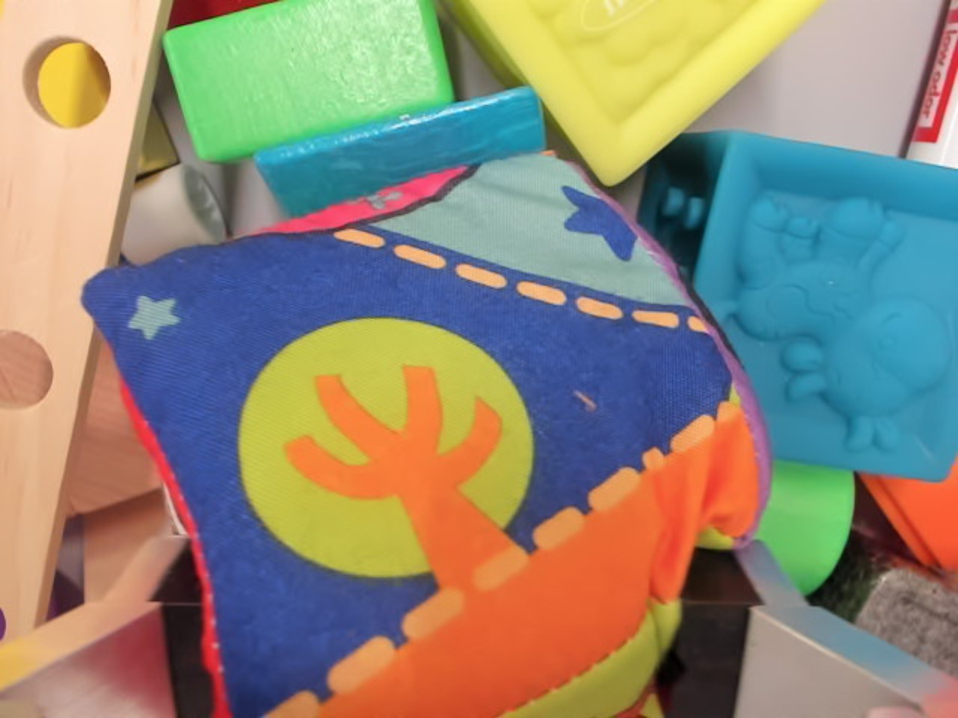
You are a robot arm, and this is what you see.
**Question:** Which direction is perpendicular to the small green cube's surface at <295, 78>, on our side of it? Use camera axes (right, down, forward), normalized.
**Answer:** (0.03, 0.22, -0.98)

